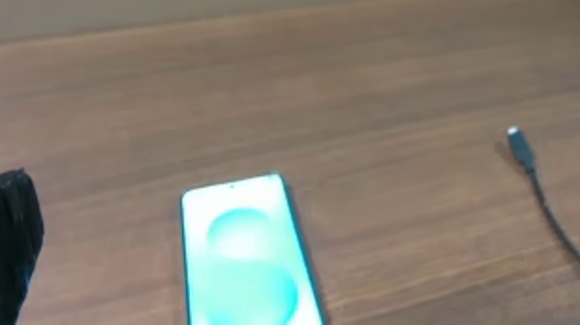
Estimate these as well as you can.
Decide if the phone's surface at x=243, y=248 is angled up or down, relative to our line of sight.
up
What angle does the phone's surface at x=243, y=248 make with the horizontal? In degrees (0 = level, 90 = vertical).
1 deg
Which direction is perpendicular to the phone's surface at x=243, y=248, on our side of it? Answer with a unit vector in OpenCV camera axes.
x=-0.05, y=-0.76, z=-0.65
